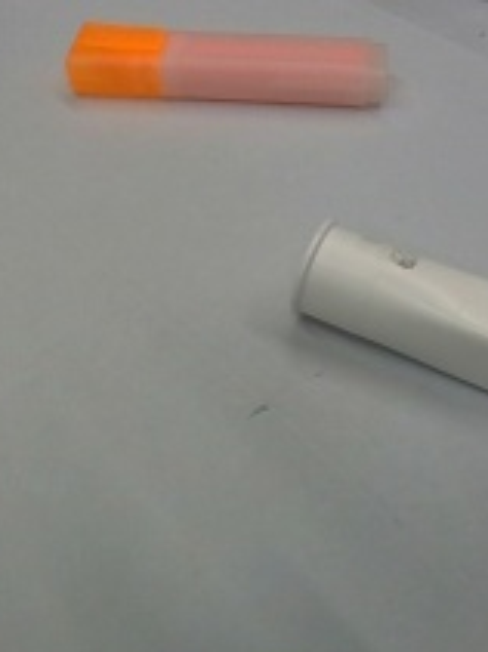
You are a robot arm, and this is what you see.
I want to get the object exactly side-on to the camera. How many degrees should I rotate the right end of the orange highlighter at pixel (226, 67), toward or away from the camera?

Turn it 7 degrees away from the camera

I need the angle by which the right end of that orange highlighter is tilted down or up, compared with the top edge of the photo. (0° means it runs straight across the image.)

2 degrees down

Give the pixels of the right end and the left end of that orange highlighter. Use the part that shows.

(387, 74) and (66, 60)

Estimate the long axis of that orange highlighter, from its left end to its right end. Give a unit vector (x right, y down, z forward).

(0.99, 0.08, -0.06)

